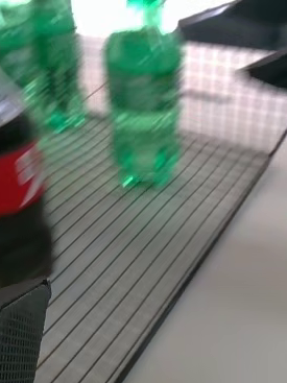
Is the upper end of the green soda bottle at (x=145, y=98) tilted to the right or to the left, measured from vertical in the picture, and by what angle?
left by 3 deg
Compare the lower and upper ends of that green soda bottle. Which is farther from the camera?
lower
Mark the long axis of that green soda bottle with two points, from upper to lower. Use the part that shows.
(x=140, y=0) and (x=149, y=185)
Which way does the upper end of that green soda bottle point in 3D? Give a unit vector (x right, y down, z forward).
[-0.05, -0.84, -0.54]
